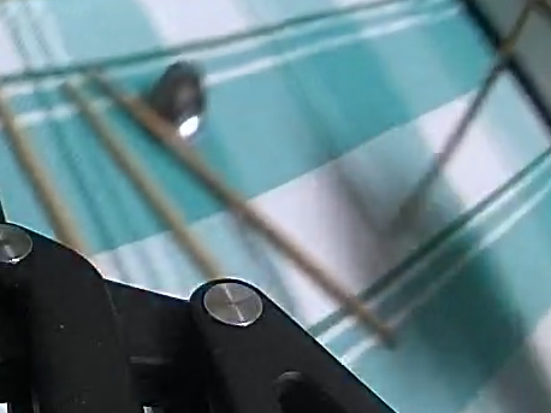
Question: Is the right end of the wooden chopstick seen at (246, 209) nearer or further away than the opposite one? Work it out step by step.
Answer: Ends: right (392, 343); left (94, 73)
Axis, left to right (right, down, forward): (0.73, 0.64, 0.24)
Result: Further away.

